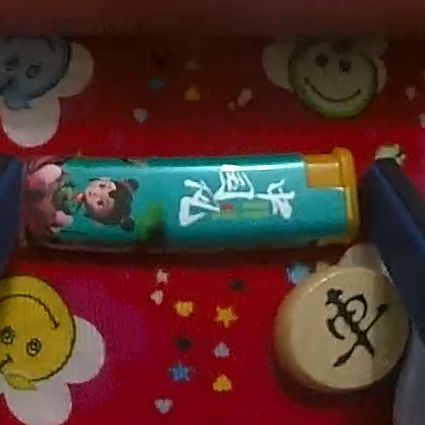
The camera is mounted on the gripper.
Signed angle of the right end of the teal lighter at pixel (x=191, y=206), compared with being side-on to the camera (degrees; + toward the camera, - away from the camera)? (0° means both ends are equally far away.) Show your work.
Ends: right (x=357, y=202); left (x=25, y=197)
Axis, left to right (right, down, forward): x=1.00, y=0.01, z=0.04
Result: 0
